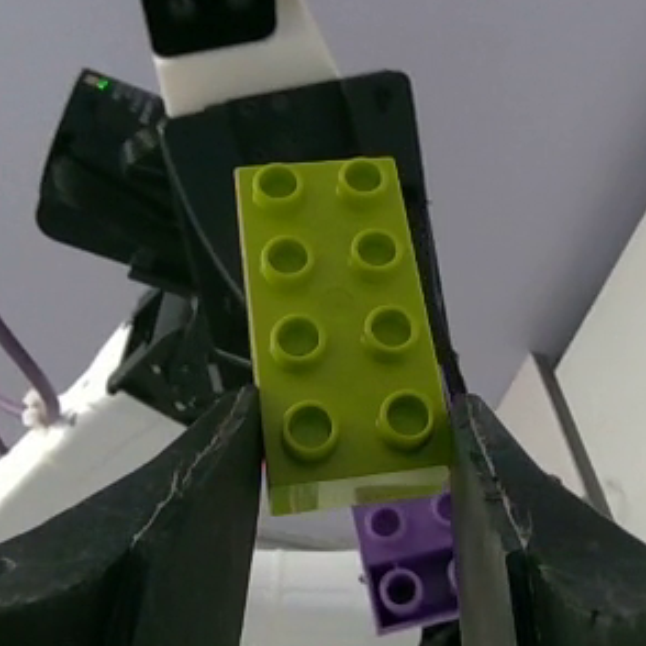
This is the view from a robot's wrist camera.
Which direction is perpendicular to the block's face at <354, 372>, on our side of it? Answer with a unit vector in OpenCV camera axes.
x=-0.01, y=-0.50, z=-0.87

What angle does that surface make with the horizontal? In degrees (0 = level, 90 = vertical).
72°

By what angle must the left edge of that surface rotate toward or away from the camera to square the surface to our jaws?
turn it away from the camera by 3°

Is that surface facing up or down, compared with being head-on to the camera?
up

